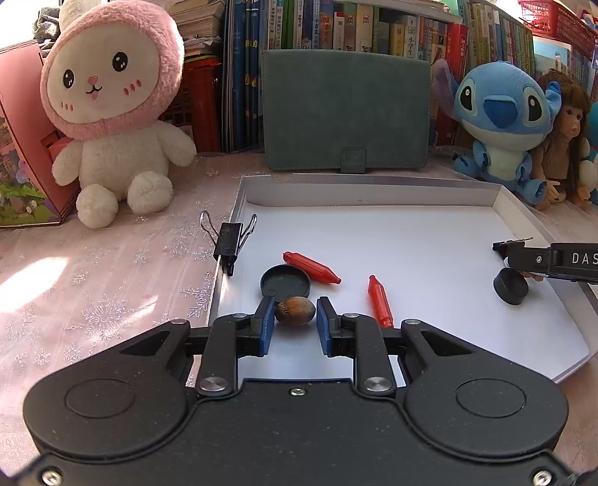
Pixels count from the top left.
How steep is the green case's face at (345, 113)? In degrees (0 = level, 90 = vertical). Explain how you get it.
Normal (right, down, forward): x=0.10, y=0.45, z=-0.89
Up: x=0.02, y=-0.75, z=-0.66
Result: 76°
